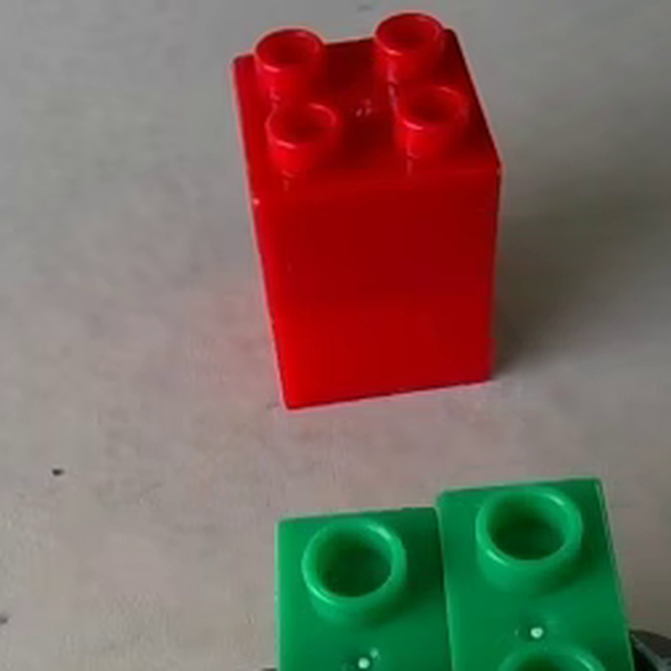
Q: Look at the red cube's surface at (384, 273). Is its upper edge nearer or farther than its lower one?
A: Nearer.
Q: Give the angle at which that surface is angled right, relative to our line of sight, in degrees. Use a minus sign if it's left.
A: 9
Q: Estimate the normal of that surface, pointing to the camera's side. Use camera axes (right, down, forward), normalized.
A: [0.09, 0.68, -0.73]
